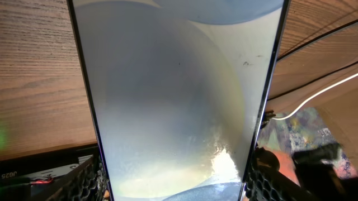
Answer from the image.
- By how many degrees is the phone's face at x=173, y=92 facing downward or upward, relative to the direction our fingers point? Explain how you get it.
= Normal (right, down, forward): x=0.03, y=0.45, z=-0.89
Fingers: x=0.01, y=-0.44, z=0.90
Result: 1 degree down.
